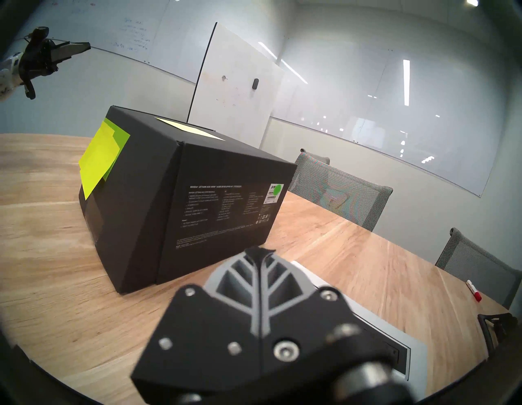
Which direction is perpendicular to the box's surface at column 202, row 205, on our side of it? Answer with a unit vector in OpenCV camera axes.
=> x=0.74, y=0.46, z=-0.50
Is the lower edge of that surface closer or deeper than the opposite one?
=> deeper
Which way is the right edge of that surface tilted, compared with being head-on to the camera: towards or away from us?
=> away from us
